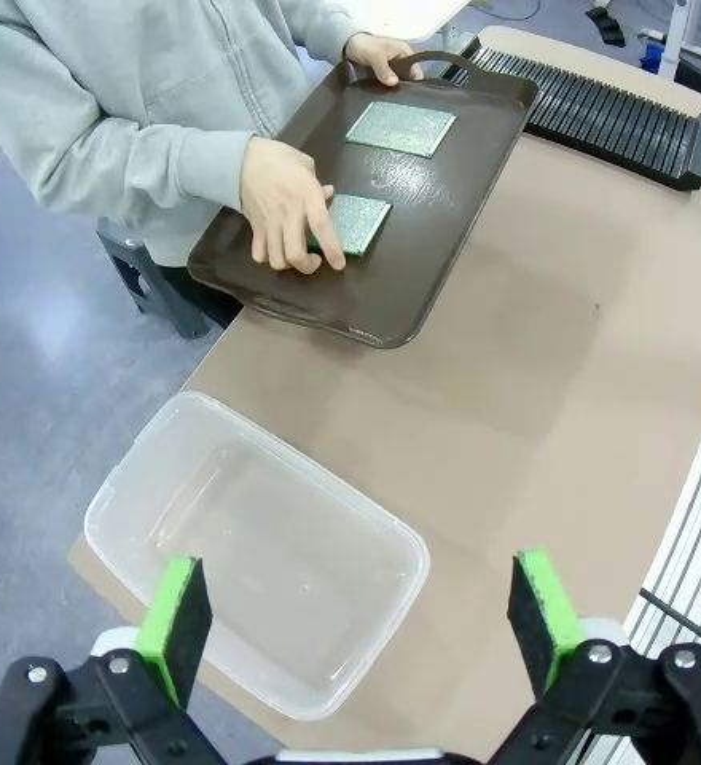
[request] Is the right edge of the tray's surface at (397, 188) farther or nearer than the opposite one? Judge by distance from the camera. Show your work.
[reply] Normal (right, down, forward): [-0.25, -0.43, -0.87]
Result: Nearer
